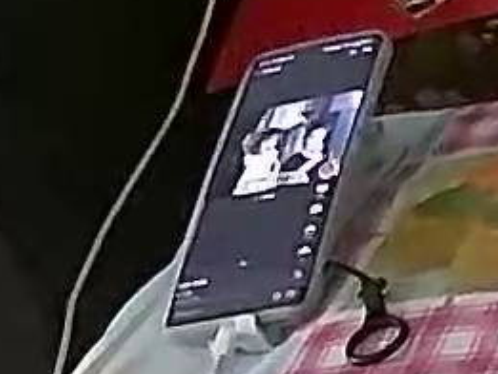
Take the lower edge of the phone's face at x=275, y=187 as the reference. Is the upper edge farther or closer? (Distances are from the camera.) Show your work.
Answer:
Normal (right, down, forward): [-0.47, -0.59, -0.65]
Result: farther
